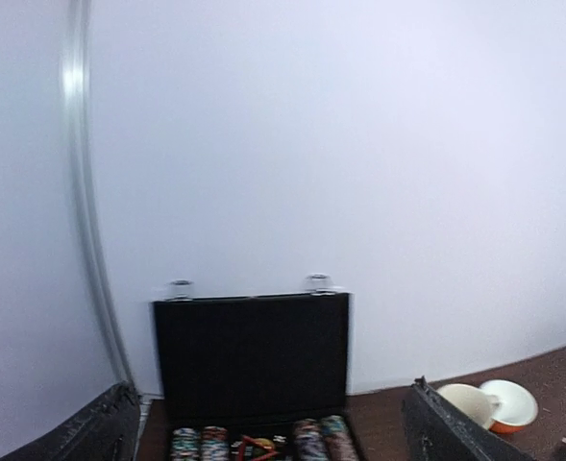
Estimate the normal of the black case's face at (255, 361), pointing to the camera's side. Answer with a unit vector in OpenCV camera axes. x=0.18, y=0.03, z=-0.98
